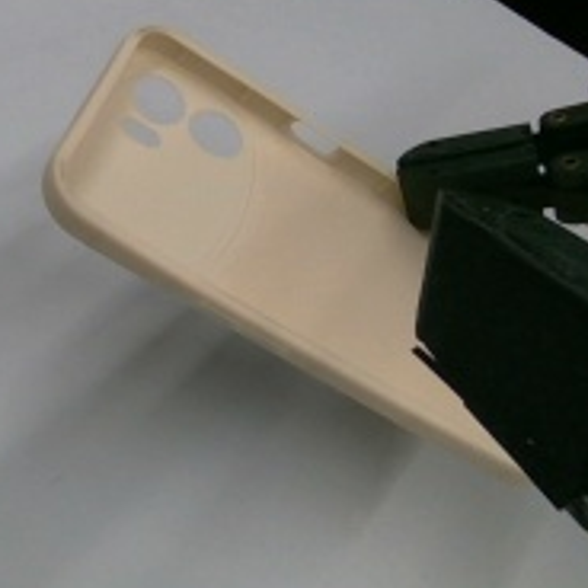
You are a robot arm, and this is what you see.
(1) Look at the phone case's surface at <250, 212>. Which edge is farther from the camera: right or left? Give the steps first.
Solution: Normal (right, down, forward): (0.56, -0.40, -0.73)
Result: the right edge
